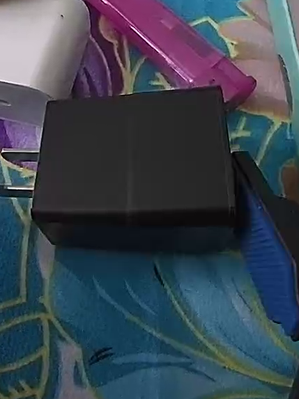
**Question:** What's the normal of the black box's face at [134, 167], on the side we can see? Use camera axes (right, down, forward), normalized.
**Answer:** (-0.10, -0.34, -0.94)

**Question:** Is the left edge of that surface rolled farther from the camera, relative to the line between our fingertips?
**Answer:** yes

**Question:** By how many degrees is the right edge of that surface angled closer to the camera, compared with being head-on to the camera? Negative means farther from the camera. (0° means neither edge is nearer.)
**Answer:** 8

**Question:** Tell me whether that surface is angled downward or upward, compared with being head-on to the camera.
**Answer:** upward

